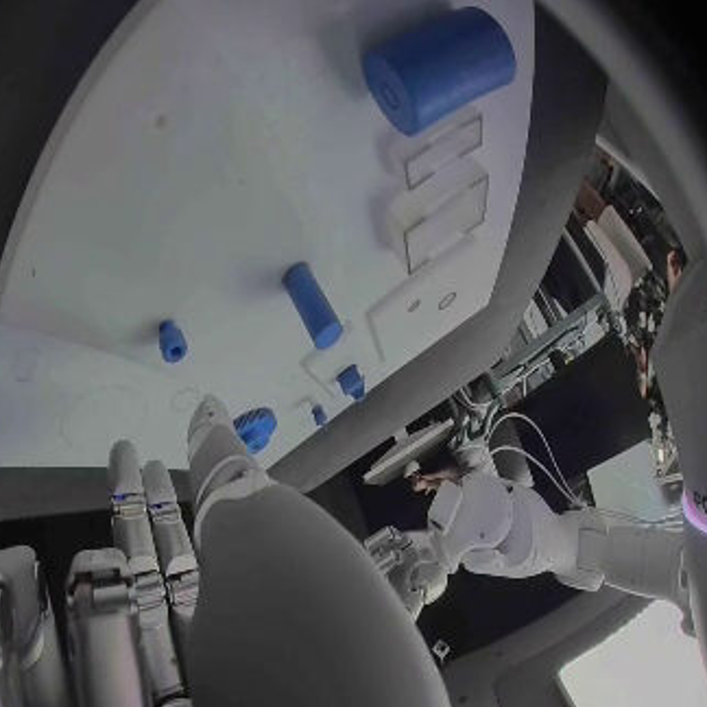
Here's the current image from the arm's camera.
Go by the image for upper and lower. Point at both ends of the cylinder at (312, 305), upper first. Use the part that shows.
(291, 268) and (332, 343)
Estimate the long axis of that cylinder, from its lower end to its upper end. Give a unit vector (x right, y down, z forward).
[-0.47, -0.76, 0.44]
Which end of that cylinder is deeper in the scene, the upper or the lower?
Upper.
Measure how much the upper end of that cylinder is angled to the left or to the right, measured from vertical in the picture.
29 deg left.
